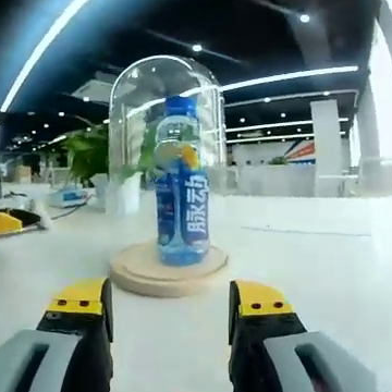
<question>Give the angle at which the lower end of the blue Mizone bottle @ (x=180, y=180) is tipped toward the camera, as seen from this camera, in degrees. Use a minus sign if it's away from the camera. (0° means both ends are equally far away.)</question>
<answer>-3</answer>
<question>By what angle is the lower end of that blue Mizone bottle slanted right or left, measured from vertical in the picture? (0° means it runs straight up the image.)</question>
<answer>right by 3°</answer>
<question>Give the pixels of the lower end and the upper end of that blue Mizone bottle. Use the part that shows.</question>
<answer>(x=184, y=265) and (x=175, y=96)</answer>
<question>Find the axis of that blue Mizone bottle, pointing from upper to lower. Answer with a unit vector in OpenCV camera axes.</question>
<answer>[0.05, 0.99, 0.11]</answer>
